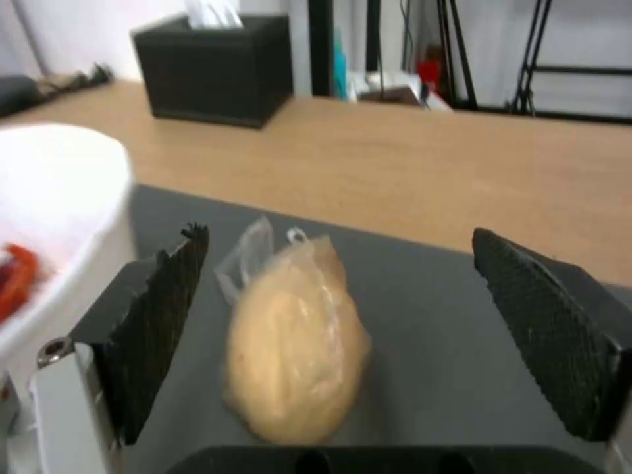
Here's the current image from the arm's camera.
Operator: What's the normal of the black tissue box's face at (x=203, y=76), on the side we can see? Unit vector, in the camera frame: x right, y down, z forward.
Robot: x=-0.31, y=0.55, z=-0.78
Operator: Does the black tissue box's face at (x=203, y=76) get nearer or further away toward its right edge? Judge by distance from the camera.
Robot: nearer
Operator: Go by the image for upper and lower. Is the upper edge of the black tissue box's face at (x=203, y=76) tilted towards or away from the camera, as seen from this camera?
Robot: towards
